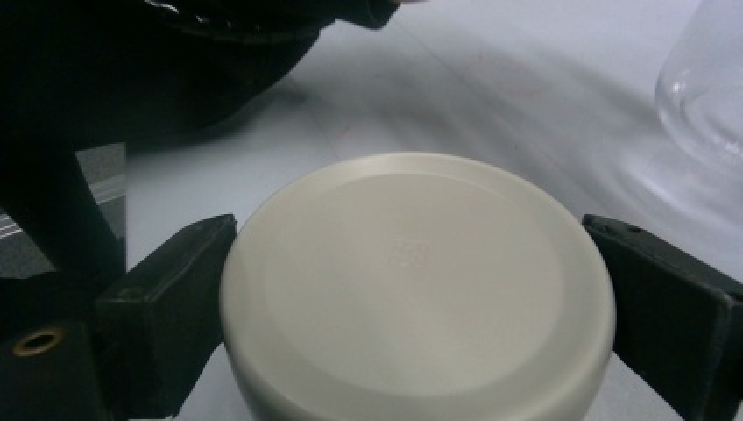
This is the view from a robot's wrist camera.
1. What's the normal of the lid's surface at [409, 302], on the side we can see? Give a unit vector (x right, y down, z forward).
(-0.04, -0.69, -0.72)
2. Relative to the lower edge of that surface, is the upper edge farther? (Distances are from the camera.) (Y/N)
Y
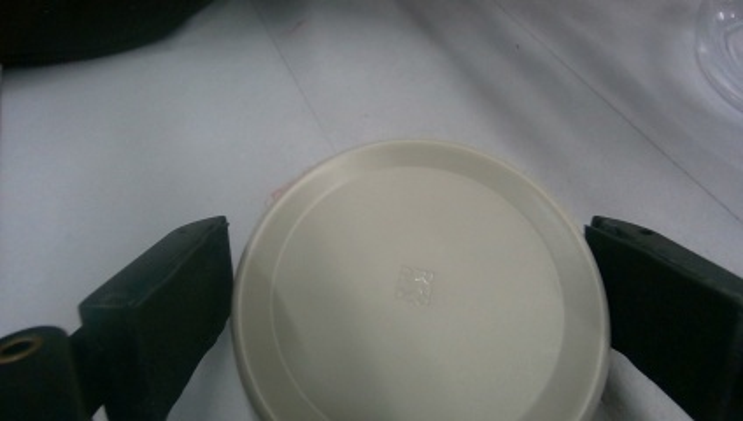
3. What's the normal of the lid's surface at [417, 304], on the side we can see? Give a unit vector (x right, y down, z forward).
(-0.04, -0.49, -0.87)
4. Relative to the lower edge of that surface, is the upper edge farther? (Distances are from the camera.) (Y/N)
Y
